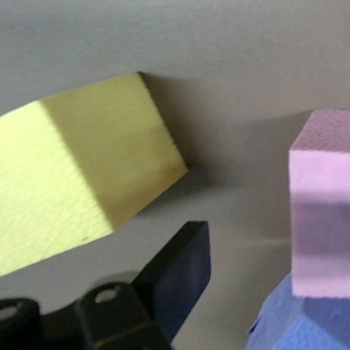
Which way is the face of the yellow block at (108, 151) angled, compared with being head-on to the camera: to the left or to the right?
to the right
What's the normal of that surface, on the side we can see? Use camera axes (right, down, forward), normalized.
(0.76, -0.30, -0.57)
